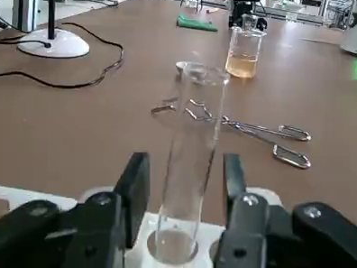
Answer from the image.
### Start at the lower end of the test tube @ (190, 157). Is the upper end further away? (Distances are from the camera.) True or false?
False

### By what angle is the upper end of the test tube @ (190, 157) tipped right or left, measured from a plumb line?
0 deg

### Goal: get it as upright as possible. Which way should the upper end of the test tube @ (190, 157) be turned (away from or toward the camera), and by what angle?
Turn it 2 deg away from the camera

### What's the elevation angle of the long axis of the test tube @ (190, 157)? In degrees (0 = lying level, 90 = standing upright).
88 deg

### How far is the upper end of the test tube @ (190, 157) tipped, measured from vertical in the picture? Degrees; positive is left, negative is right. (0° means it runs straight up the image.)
-10

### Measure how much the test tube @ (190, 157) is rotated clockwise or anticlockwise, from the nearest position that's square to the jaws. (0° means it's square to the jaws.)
10 deg clockwise

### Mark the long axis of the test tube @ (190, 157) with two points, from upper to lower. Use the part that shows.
(207, 65) and (171, 264)

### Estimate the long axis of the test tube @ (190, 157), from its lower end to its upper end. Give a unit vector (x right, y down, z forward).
[0.14, -0.86, -0.49]

